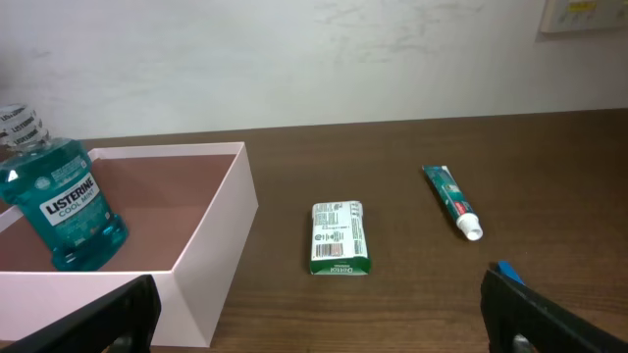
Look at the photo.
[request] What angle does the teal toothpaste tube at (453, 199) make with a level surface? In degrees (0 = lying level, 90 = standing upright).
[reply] 2°.
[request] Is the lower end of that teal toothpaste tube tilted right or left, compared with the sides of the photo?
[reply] Right.
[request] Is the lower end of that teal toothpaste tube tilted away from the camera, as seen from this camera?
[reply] No.
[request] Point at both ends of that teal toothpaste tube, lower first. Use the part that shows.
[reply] (477, 239) and (431, 161)
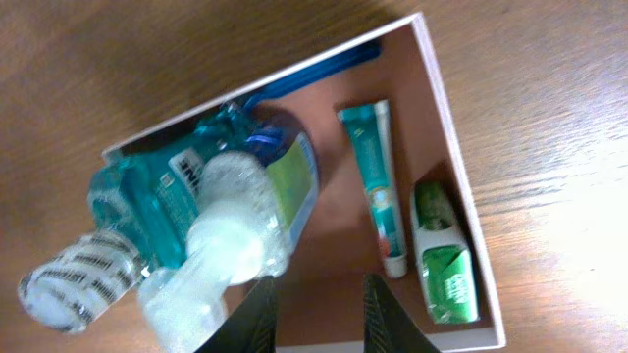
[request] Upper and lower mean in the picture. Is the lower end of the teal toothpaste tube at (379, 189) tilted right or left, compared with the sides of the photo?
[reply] Right.
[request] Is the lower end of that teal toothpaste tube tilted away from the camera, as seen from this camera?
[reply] Yes.
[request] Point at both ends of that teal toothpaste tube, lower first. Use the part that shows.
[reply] (399, 277) and (361, 105)
